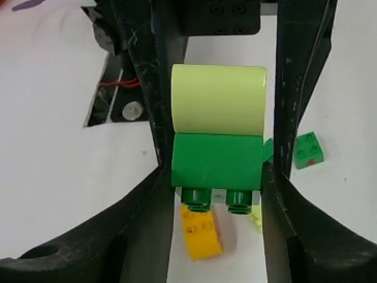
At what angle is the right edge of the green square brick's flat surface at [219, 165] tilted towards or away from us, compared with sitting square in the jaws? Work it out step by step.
Normal (right, down, forward): x=-0.15, y=-0.18, z=-0.97
Line between the fingertips: x=0.99, y=-0.01, z=-0.12
Result: towards us by 2°

